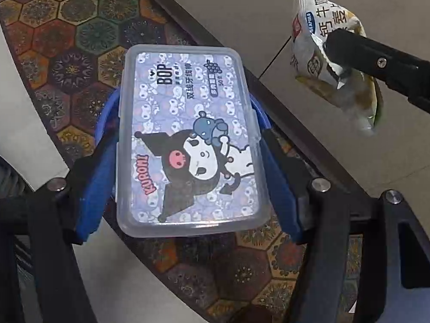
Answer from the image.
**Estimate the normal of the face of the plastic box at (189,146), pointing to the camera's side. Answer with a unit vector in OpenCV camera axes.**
[0.21, -0.23, -0.95]

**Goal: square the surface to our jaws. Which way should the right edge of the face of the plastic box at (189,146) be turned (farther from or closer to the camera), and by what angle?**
turn it 6 degrees closer to the camera

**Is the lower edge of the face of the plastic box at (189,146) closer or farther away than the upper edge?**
closer

